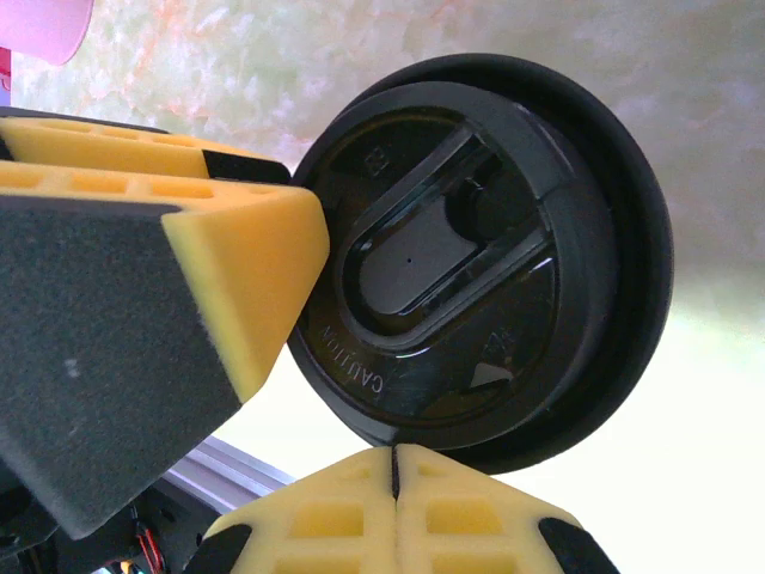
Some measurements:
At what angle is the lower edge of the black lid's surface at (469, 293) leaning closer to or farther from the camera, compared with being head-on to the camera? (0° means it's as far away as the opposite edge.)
6 degrees farther
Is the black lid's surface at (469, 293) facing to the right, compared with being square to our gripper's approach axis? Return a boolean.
false
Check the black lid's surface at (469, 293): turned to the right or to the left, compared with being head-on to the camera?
left
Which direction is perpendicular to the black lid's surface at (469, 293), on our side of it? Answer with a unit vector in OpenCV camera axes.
[-0.55, 0.08, -0.83]
